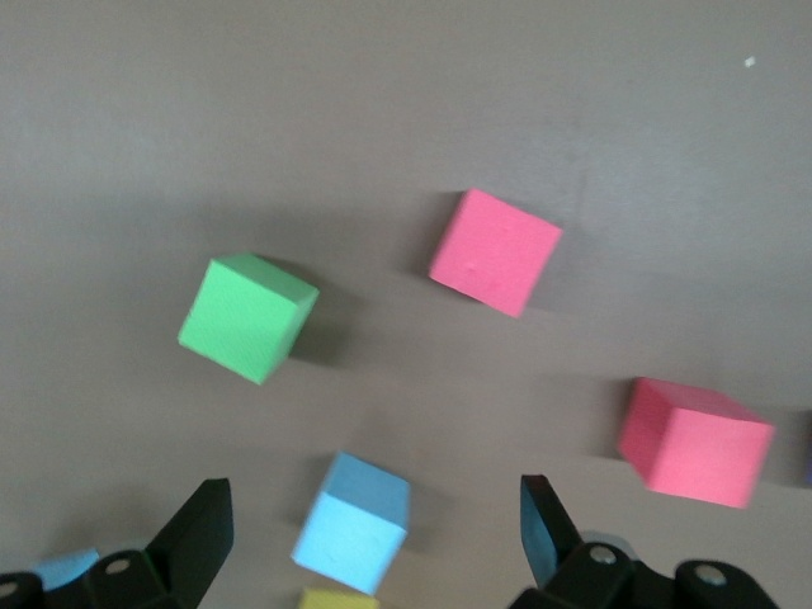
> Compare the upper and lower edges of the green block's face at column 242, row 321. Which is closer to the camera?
The upper edge.
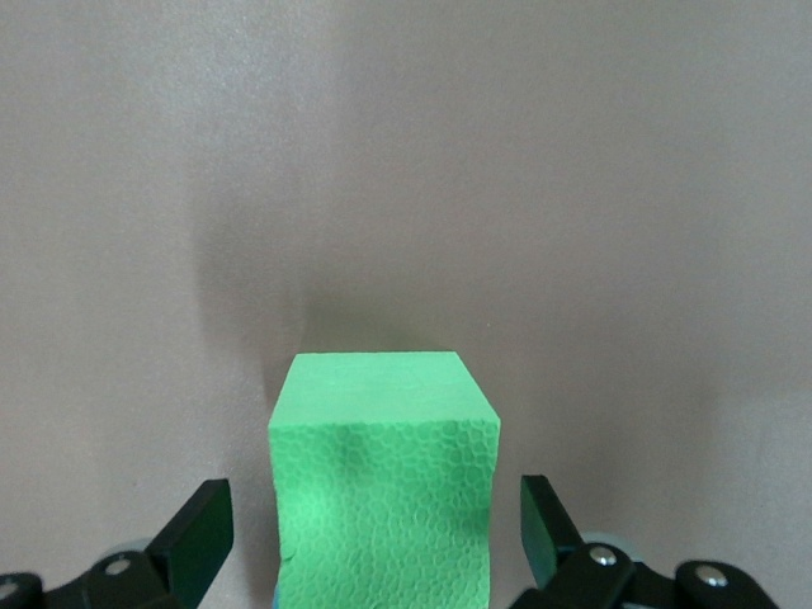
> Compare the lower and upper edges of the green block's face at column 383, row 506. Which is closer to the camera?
The upper edge.
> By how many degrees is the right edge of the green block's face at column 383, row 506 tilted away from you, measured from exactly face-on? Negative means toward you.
3
